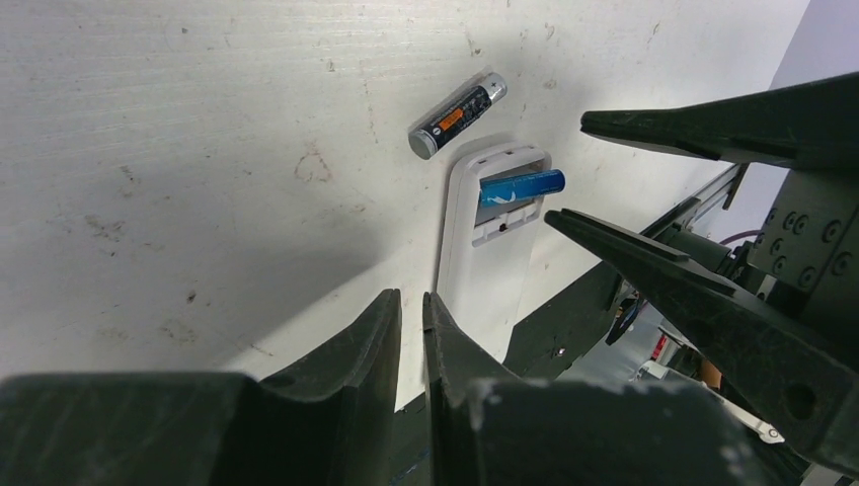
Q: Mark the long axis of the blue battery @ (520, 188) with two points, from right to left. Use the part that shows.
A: (564, 179) and (478, 196)
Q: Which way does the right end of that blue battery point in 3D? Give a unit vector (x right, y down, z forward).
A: [0.89, -0.21, 0.40]
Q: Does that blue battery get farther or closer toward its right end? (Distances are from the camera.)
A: farther
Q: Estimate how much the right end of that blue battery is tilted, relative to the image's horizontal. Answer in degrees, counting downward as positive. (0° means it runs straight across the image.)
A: -11
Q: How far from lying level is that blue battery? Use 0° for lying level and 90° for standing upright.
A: 17°
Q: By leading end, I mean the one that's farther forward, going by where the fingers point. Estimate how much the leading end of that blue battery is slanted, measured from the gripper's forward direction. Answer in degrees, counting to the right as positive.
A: 64
